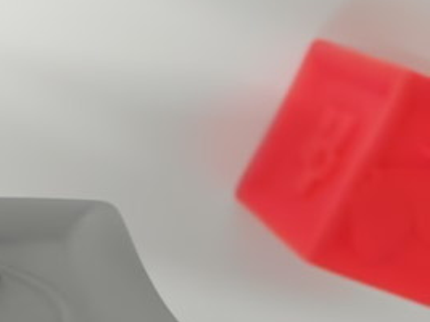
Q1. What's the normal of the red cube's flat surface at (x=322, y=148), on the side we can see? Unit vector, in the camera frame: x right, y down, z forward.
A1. (-0.85, -0.34, -0.41)

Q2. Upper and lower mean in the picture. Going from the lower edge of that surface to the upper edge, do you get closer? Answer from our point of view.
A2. no

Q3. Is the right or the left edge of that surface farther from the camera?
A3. left

